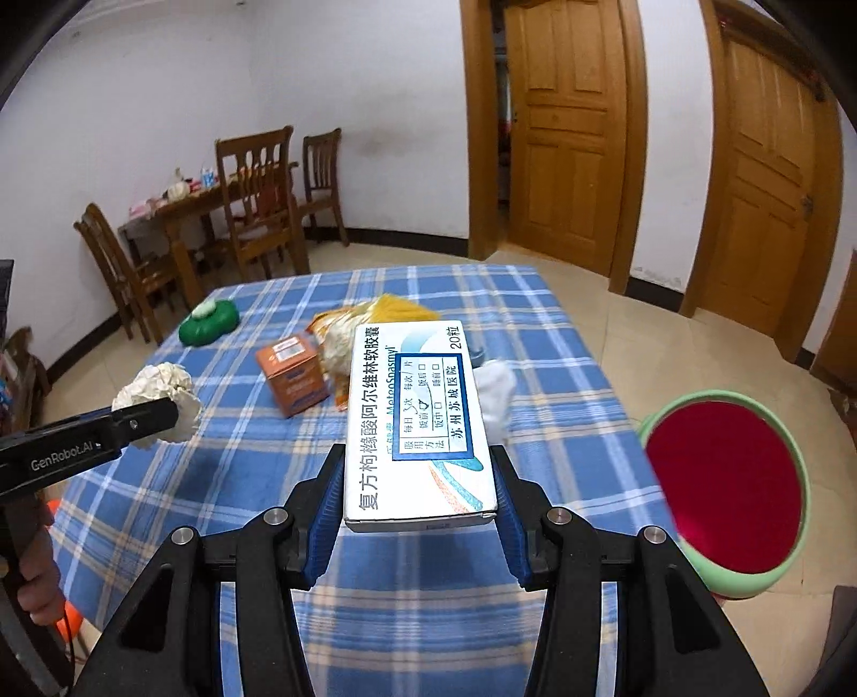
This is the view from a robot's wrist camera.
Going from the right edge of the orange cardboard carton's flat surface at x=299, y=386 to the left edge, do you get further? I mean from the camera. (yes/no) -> no
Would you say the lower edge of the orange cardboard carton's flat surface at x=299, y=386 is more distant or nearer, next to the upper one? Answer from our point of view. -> more distant
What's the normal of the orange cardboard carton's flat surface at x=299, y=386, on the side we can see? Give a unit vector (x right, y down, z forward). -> x=0.62, y=0.45, z=-0.64
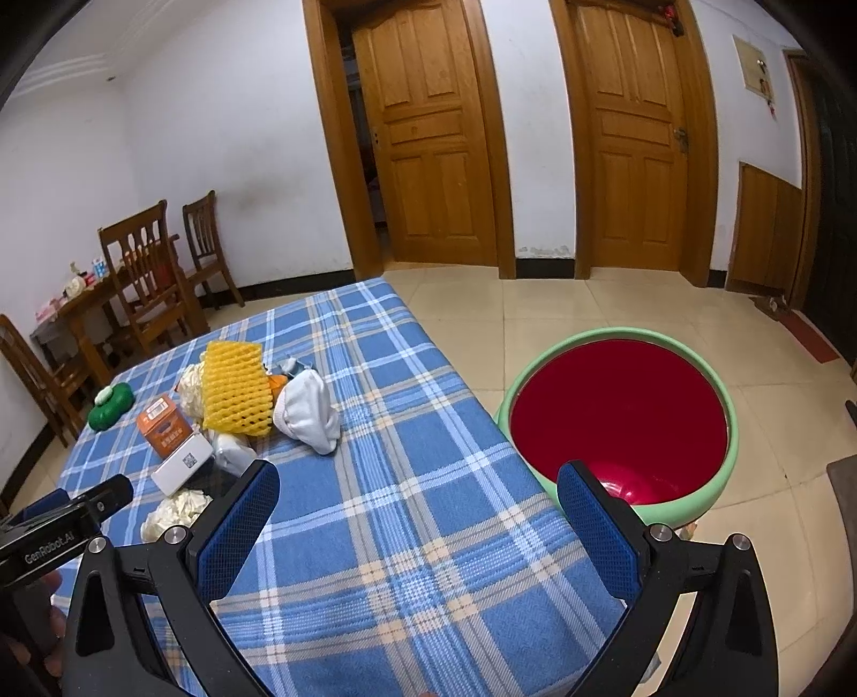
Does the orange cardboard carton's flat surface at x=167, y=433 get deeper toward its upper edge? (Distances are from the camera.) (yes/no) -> no
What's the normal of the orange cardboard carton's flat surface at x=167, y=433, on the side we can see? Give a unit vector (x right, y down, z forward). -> x=0.84, y=0.20, z=-0.50
